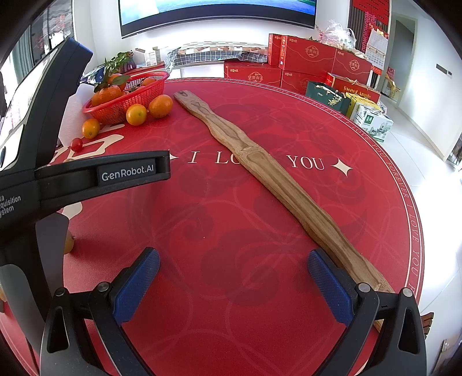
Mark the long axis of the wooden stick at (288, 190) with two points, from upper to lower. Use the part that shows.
(176, 91) and (382, 303)
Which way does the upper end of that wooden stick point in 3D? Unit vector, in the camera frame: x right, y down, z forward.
[-0.52, -0.65, 0.55]
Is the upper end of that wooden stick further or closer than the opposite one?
further
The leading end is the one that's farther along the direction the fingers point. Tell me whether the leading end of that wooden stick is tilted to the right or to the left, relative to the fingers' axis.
left
